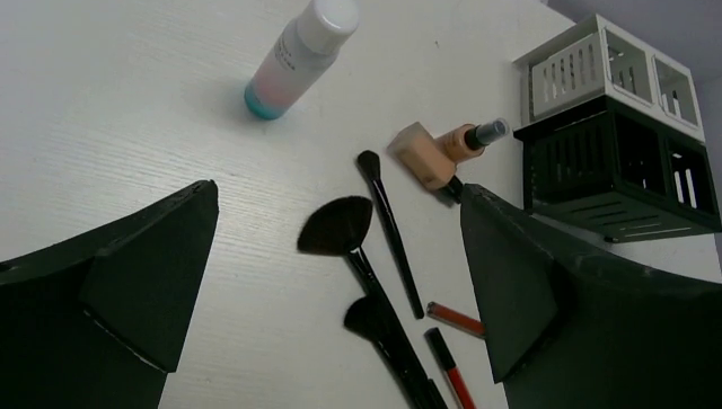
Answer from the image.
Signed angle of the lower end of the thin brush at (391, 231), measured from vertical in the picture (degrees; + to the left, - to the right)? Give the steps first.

Ends: lower (421, 318); upper (364, 151)
Result: -19

